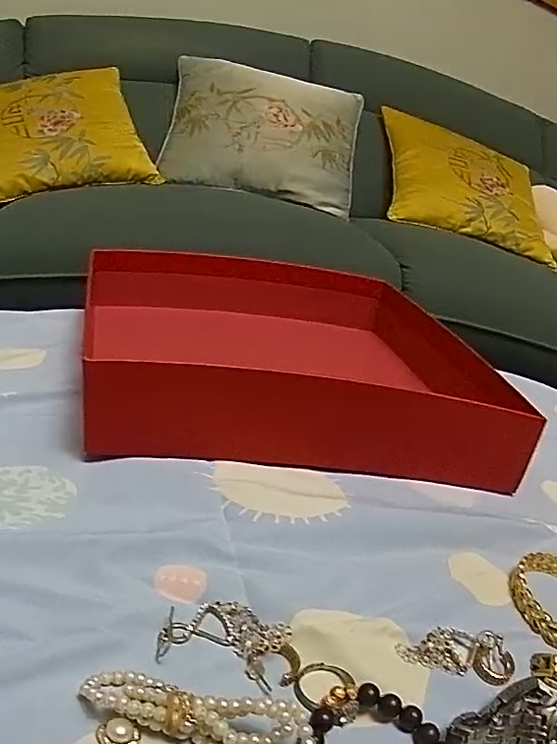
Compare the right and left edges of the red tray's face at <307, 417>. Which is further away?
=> right
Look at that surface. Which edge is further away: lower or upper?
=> lower
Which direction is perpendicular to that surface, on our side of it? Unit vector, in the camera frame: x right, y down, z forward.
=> x=0.21, y=0.41, z=-0.89
